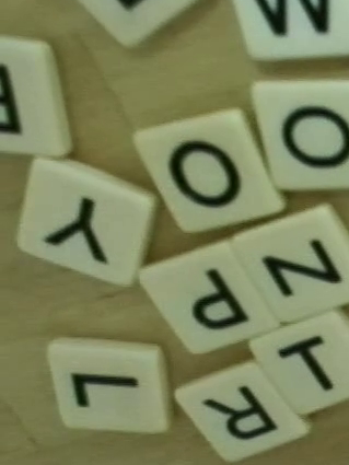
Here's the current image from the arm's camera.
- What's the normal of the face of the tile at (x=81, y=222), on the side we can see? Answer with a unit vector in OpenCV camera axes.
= [-0.41, 0.36, -0.84]
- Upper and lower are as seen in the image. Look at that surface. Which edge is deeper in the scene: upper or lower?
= The lower edge.
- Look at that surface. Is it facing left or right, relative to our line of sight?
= Left.
